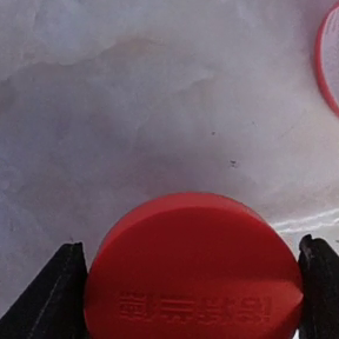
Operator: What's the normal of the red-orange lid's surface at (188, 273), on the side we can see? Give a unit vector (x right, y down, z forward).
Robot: x=-0.02, y=0.06, z=-1.00
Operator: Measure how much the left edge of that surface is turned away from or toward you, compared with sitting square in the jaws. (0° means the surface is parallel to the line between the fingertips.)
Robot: toward me by 2 degrees
